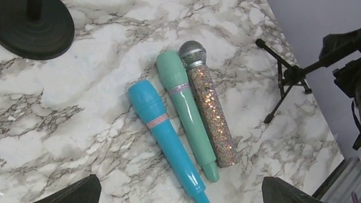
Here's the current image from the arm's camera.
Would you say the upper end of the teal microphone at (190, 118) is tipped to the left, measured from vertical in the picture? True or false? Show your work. Ends: upper (164, 51); lower (214, 182)
Result: true
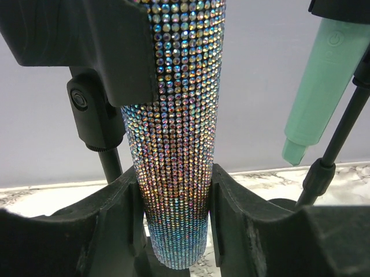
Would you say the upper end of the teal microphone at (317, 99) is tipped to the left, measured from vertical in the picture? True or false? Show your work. Ends: upper (353, 21); lower (287, 163)
Result: false
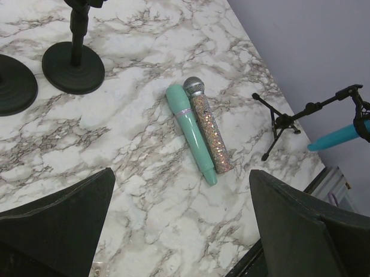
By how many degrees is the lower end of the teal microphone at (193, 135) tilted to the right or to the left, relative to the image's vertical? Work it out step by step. Ends: lower (214, 184); upper (171, 85)
Result: 24° to the right
